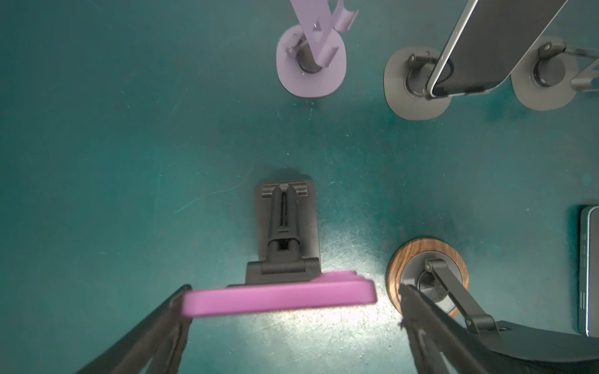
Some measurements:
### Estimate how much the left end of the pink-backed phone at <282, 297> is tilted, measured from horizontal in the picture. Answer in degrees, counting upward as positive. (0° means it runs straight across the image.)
-5

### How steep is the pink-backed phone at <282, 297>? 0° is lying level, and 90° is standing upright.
4 degrees

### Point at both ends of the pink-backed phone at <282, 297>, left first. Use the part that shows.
<182, 306> and <375, 289>

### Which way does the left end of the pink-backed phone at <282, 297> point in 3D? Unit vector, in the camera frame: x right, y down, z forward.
x=-0.99, y=0.05, z=-0.09

